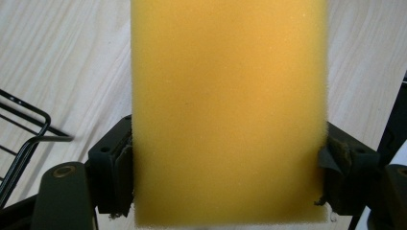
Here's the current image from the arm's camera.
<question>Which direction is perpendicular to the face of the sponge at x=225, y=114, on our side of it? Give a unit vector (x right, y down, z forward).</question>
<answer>[0.02, 0.08, -1.00]</answer>
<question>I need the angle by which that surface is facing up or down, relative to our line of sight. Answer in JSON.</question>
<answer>{"direction": "down", "degrees": 4}</answer>
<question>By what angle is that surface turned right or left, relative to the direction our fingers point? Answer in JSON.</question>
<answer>{"direction": "right", "degrees": 1}</answer>
